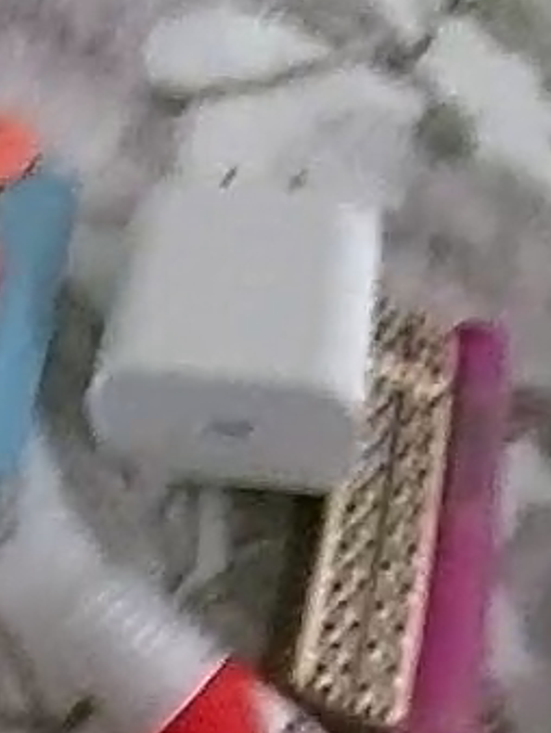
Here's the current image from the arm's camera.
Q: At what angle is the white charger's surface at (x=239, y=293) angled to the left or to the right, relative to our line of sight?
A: 3° to the left.
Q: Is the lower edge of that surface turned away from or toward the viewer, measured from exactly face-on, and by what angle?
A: 42° toward the viewer.
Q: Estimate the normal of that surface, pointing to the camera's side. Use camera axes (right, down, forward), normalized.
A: x=-0.01, y=-0.63, z=-0.78
